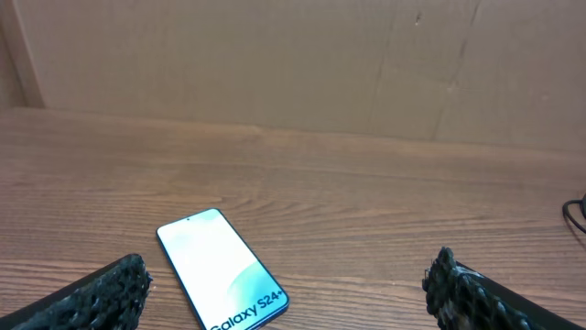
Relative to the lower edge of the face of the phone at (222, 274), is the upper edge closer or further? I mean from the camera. further
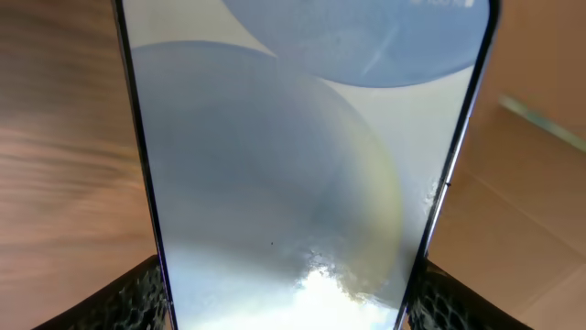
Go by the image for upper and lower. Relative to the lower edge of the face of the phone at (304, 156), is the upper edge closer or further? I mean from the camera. closer
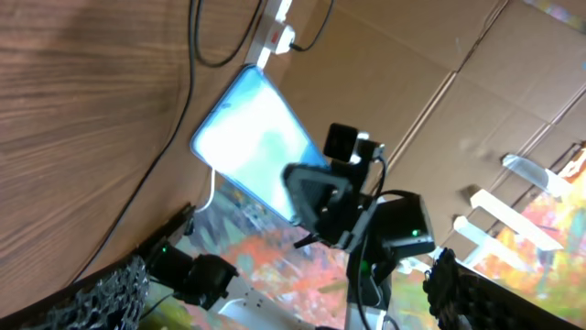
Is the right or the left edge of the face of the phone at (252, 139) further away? the right edge
